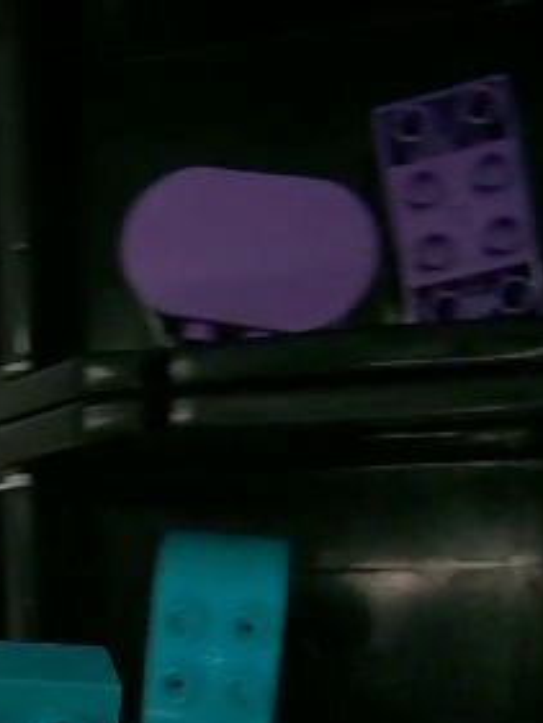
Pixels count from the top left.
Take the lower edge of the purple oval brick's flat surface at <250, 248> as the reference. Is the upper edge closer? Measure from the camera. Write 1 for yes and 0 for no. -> 0
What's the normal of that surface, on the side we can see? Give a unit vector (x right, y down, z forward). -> (0.00, -0.21, -0.98)
